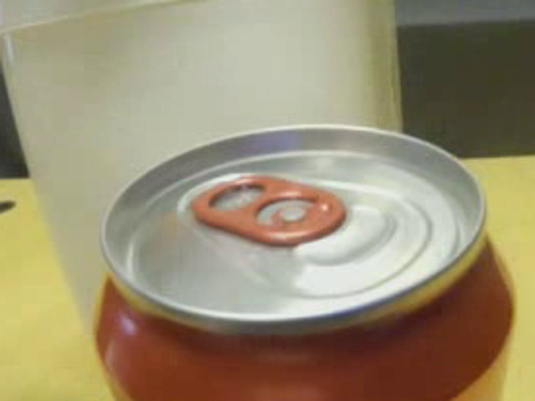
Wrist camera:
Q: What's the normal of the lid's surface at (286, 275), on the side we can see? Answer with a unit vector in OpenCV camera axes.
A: x=-0.14, y=-0.79, z=-0.60
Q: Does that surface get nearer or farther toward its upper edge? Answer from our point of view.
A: Farther
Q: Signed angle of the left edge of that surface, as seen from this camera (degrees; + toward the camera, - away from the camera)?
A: -10
